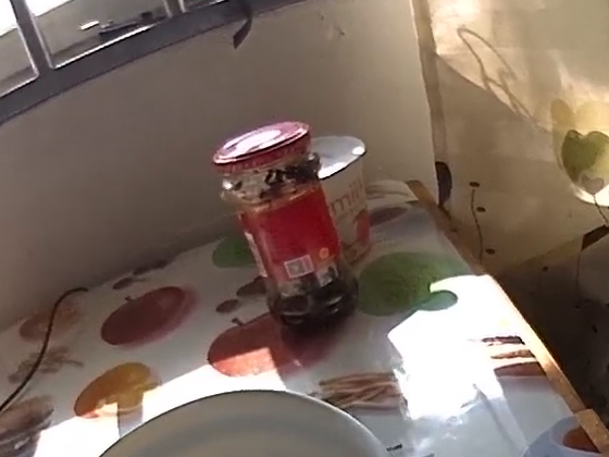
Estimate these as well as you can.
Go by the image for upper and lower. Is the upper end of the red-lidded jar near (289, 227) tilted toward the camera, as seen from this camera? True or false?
true

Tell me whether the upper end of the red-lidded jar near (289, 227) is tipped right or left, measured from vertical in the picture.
left

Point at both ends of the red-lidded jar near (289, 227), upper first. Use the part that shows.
(257, 128) and (322, 327)

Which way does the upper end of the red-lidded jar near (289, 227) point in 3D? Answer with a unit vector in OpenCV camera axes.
(-0.28, -0.89, -0.37)

